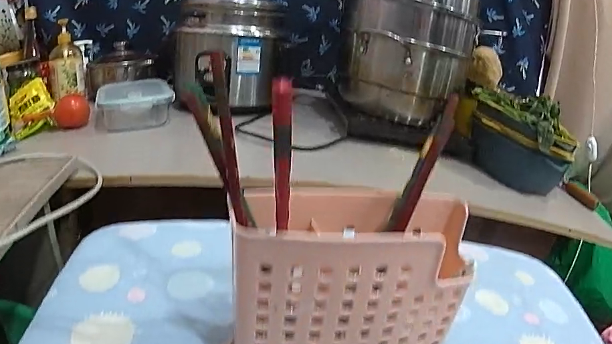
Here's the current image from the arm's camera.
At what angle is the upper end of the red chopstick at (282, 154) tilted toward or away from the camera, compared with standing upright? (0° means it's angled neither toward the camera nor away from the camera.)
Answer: Toward by 20°.
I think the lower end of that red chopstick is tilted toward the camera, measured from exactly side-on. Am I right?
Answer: No.
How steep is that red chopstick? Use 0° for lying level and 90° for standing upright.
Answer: 70°.
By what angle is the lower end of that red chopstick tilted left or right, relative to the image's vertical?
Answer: 0°.
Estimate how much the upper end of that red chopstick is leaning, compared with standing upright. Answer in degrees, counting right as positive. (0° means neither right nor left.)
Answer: -3
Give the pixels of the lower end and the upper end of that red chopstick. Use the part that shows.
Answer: (282, 232) and (282, 77)
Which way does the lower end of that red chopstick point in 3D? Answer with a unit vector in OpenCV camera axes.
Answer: x=-0.05, y=0.74, z=0.67
